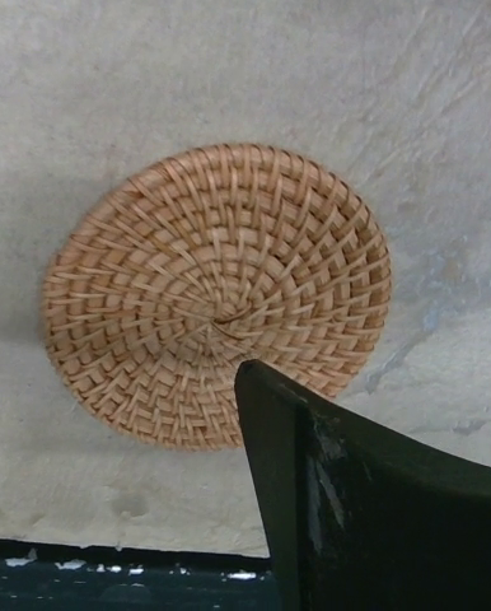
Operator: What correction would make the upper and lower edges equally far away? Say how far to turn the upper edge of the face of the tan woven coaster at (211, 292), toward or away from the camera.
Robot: Turn it away from the camera by 25 deg
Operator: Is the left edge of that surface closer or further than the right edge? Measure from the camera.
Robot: Closer
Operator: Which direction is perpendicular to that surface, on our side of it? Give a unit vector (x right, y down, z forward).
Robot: [0.22, 0.44, -0.87]
